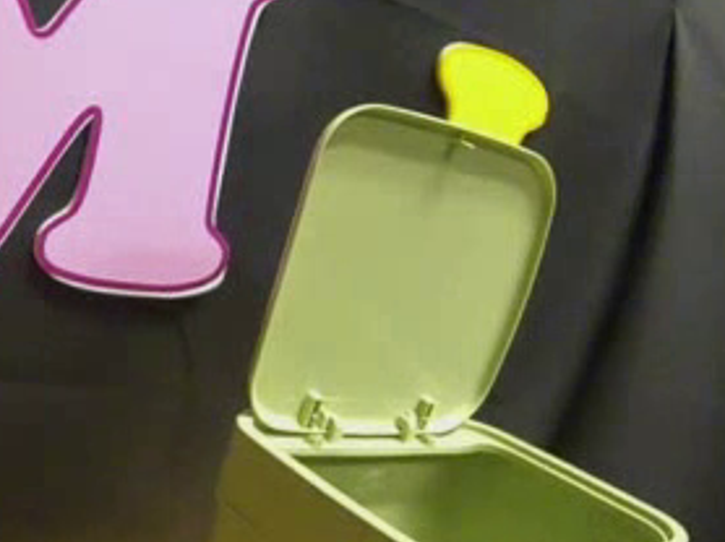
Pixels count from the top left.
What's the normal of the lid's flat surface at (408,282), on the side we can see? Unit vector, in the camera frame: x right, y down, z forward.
x=0.60, y=0.27, z=-0.75
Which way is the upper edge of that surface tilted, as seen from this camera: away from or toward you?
Toward
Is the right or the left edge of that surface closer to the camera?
Left
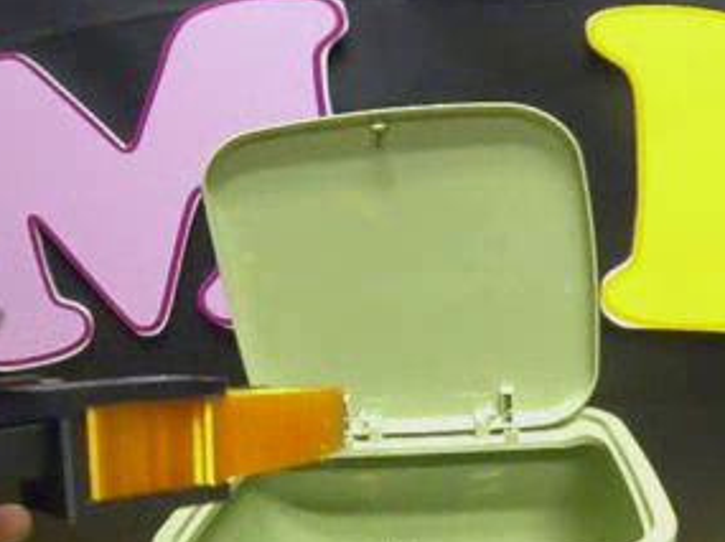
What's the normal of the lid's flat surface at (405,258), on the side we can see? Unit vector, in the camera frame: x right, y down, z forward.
x=-0.16, y=0.19, z=-0.97
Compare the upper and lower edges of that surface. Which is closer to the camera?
Upper
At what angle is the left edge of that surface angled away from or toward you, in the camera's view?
Away by 6 degrees
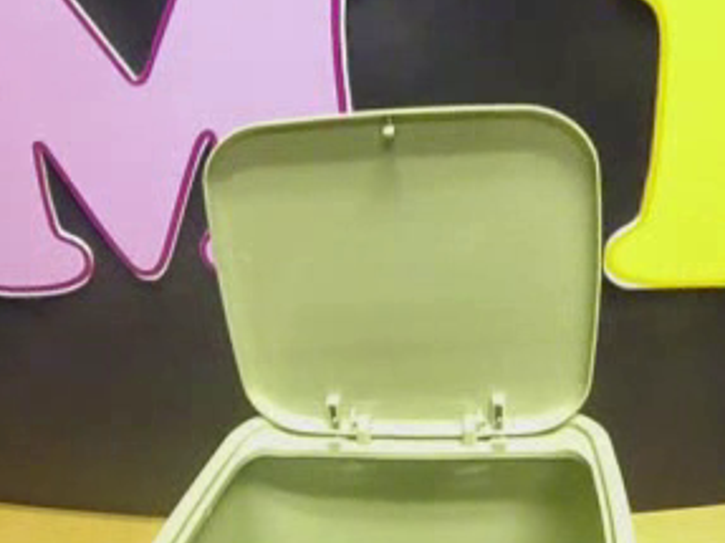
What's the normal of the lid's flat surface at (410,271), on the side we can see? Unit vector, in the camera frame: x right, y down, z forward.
x=-0.19, y=0.39, z=-0.90
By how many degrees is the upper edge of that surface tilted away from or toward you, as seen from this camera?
Toward by 23 degrees
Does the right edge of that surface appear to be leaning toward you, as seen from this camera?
Yep
